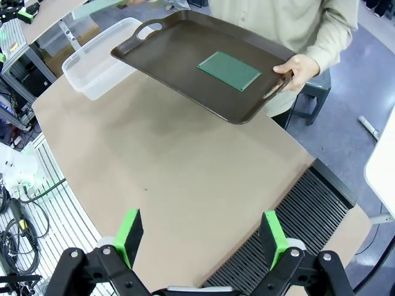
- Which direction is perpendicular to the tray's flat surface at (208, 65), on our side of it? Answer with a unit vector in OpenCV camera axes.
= [-0.03, -0.49, -0.87]
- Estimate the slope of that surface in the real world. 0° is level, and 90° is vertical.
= 9 deg
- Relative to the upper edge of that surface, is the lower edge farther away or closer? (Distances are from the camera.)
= closer
